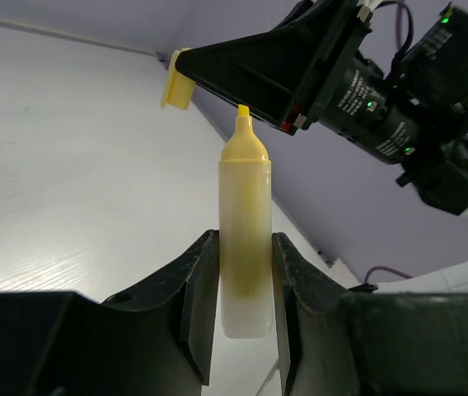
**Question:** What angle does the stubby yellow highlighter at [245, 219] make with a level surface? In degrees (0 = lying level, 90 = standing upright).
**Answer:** 37°

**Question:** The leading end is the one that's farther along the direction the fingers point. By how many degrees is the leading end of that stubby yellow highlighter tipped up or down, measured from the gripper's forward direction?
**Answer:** up by 42°

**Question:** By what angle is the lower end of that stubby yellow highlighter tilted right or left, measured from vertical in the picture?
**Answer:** right by 1°

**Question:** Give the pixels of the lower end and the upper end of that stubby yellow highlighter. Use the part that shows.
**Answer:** [248, 338] and [242, 105]

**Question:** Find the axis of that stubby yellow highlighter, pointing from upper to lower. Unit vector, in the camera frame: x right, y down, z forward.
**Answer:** (0.03, 1.00, 0.04)

